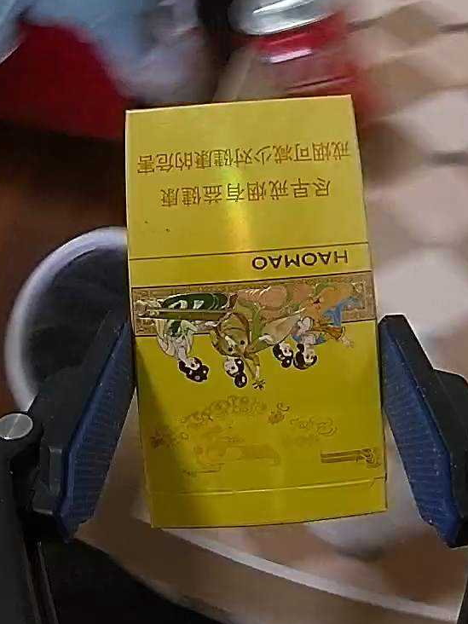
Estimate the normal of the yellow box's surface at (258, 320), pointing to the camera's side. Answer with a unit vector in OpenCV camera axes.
(-0.08, 0.02, -1.00)

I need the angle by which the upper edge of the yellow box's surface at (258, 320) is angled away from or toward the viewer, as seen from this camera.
toward by 2°

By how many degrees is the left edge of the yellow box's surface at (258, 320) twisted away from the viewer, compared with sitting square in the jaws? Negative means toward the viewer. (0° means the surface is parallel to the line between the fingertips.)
2

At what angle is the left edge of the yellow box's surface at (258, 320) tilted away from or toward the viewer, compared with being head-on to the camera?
away by 2°

